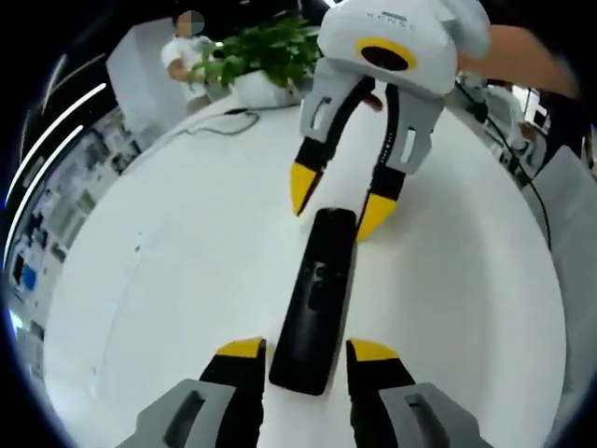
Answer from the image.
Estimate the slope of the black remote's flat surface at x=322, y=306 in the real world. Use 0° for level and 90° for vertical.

6°

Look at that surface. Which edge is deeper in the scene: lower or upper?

The upper edge

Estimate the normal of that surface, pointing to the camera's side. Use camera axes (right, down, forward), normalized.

x=-0.06, y=-0.63, z=-0.78

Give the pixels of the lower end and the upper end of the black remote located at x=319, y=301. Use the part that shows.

x=295, y=391 and x=339, y=208

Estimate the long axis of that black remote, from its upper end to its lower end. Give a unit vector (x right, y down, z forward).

x=-0.27, y=0.76, z=-0.59

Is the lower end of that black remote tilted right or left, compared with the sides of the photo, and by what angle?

Left by 14°

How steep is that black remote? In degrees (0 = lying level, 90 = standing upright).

0°

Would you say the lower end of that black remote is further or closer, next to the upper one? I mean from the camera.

Closer

